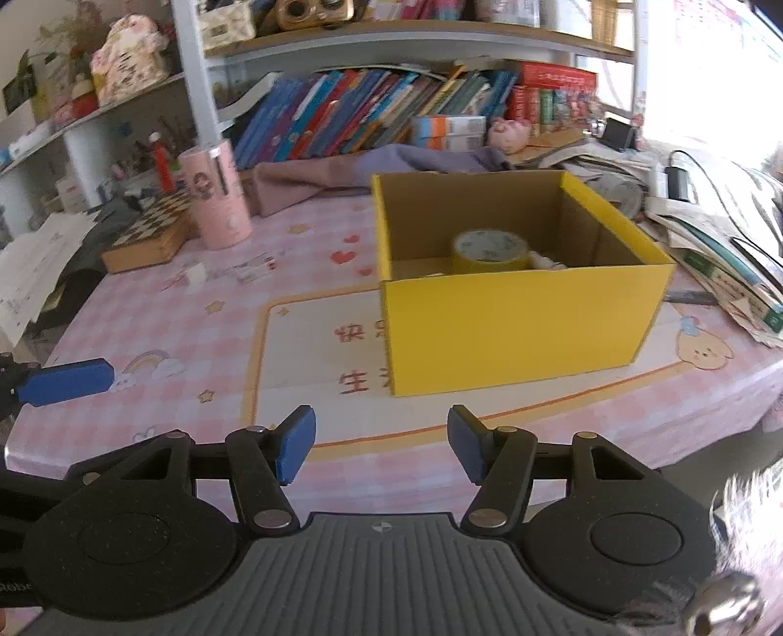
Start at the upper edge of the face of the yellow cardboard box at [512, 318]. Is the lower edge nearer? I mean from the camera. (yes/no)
no

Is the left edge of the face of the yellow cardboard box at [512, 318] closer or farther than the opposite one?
closer

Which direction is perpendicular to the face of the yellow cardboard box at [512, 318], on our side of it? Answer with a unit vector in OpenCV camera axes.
[0.07, 0.66, -0.75]

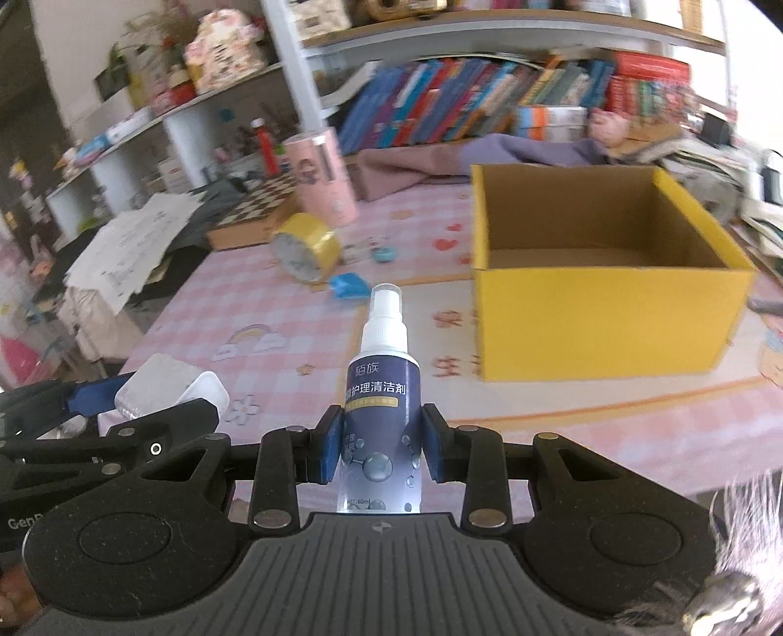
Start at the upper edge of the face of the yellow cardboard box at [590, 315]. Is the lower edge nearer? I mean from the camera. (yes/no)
no

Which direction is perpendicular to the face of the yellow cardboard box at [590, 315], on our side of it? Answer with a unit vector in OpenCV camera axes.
[-0.17, 0.69, -0.70]

